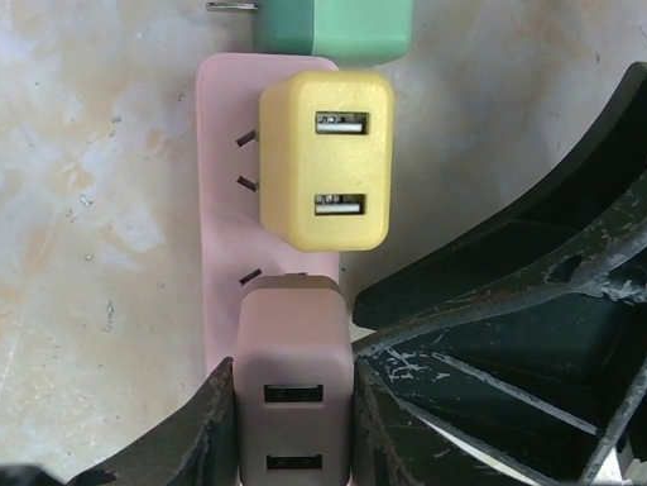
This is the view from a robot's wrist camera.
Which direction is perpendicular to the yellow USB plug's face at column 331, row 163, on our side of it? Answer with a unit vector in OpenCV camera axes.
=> [0.27, 0.16, -0.95]
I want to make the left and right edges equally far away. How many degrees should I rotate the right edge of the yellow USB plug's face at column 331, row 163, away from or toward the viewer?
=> Turn it 16° toward the viewer.
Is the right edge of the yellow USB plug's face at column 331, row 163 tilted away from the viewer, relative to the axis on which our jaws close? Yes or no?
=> Yes.
